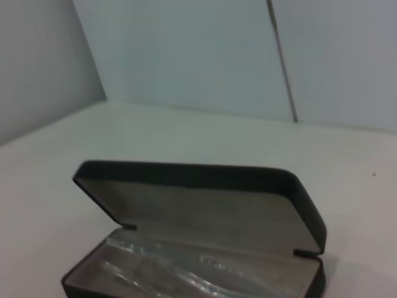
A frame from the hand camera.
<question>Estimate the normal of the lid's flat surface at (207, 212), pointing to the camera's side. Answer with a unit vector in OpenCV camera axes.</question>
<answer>[-0.35, 0.80, -0.49]</answer>
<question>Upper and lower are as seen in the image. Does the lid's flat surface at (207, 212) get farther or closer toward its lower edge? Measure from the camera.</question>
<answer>Farther.</answer>
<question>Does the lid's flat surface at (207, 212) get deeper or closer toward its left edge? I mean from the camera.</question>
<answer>Deeper.</answer>
